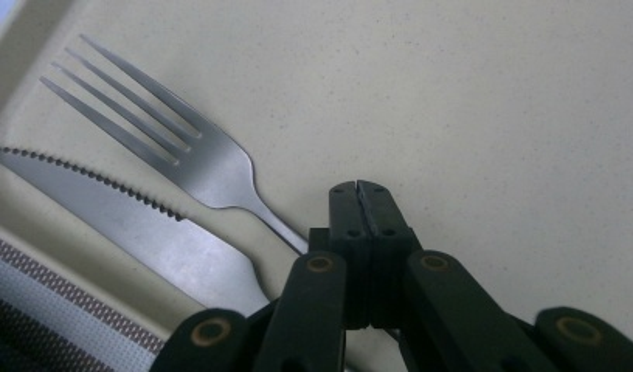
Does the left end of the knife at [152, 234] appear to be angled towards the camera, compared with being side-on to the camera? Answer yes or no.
No
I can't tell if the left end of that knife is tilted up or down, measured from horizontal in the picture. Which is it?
Up
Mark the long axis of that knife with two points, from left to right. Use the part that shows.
[5, 145] and [266, 304]
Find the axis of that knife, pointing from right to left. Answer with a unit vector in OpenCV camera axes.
[-0.86, -0.50, 0.08]
